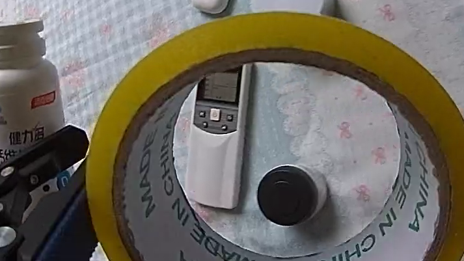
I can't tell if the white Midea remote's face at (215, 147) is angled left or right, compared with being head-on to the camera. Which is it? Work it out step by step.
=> Normal (right, down, forward): (-0.43, 0.02, -0.90)
Result: left
